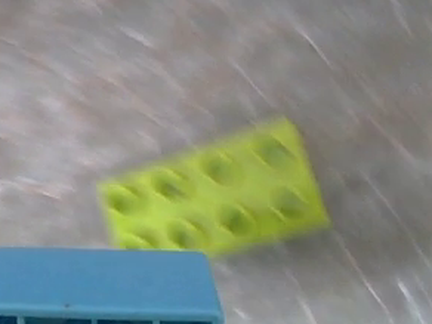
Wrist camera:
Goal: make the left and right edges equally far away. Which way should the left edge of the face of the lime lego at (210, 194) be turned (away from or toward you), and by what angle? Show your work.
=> Normal (right, down, forward): [-0.21, -0.06, -0.98]
Result: Turn it toward me by 13°
